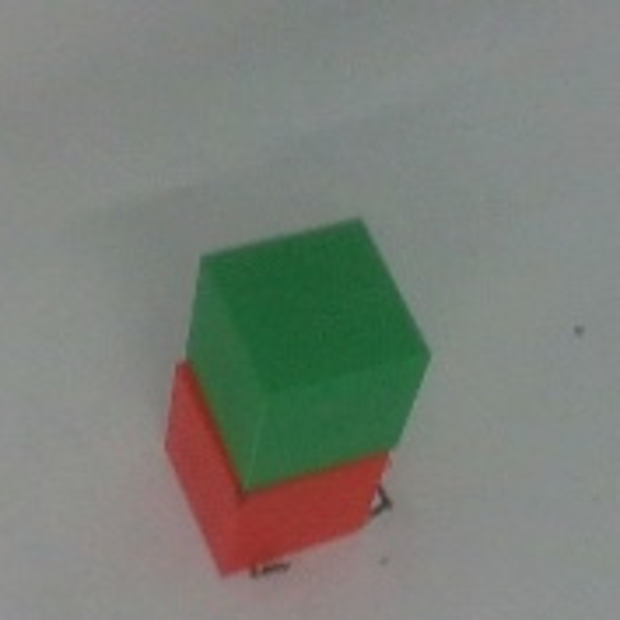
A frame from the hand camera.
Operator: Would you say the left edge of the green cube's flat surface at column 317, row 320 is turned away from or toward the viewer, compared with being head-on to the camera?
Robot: toward
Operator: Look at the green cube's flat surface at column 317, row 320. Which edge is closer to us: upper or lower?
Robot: lower
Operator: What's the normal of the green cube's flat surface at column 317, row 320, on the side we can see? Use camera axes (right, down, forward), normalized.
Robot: (0.14, -0.51, -0.85)
